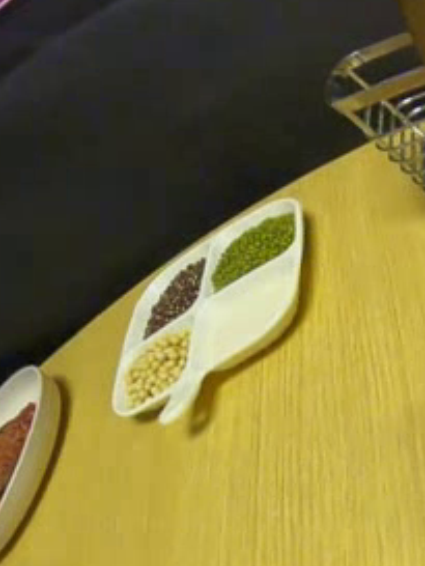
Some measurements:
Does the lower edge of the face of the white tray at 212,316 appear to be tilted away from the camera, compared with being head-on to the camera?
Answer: nope
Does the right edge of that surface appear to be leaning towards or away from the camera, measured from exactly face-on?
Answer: towards the camera
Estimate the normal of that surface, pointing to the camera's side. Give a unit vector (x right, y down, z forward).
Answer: (-0.73, -0.57, -0.37)
